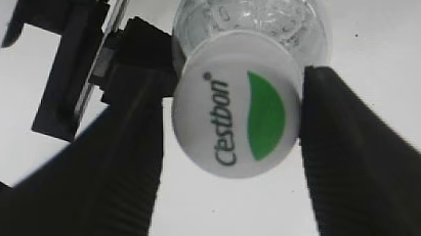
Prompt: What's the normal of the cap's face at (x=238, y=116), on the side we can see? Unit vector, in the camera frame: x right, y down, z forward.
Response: [-0.15, 0.37, -0.92]

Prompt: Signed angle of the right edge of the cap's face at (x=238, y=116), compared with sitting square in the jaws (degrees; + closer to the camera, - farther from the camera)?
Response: 7

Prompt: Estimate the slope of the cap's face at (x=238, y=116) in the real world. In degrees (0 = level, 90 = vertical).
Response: 3°

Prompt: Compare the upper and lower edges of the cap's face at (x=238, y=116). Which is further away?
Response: Lower

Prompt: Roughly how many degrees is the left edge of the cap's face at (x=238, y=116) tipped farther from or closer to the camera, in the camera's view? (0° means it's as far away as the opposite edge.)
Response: Farther by 6°

